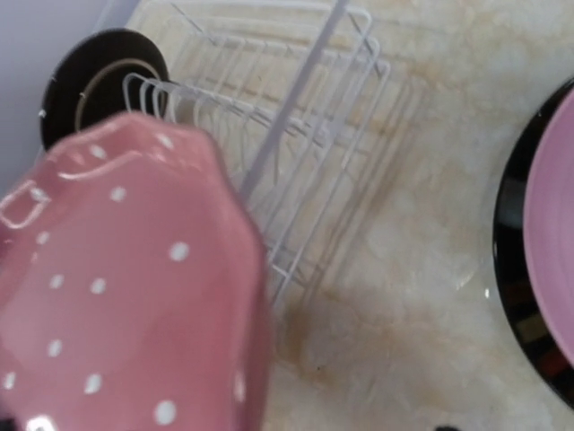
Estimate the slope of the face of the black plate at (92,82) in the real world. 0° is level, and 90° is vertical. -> 84°.
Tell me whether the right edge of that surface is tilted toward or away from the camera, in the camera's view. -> Away.
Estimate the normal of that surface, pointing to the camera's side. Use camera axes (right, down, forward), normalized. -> [0.78, 0.28, -0.56]
